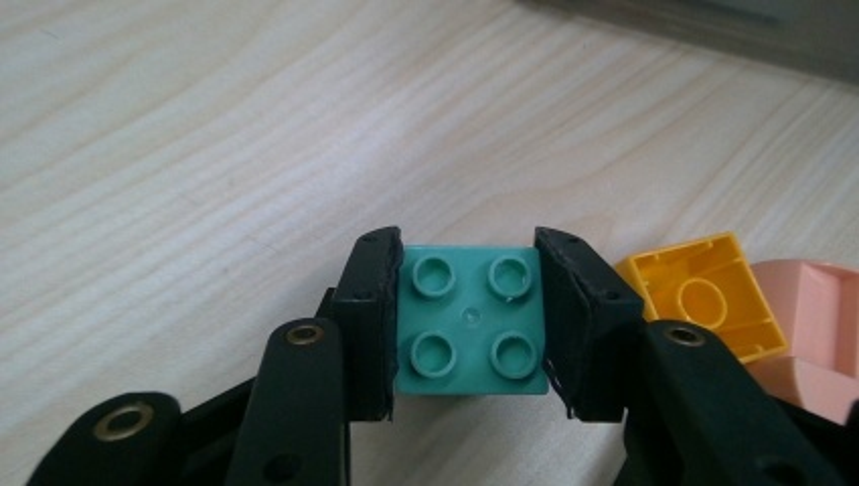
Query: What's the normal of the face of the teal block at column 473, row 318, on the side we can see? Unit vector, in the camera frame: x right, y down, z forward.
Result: [0.07, -0.31, -0.95]
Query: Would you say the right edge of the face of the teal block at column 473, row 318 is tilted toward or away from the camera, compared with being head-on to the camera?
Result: Away.
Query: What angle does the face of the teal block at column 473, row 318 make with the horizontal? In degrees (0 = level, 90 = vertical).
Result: 2°.
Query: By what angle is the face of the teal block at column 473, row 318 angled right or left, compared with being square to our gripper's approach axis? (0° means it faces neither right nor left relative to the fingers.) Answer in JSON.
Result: {"direction": "right", "degrees": 5}
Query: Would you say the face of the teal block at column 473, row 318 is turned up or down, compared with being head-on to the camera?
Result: Up.
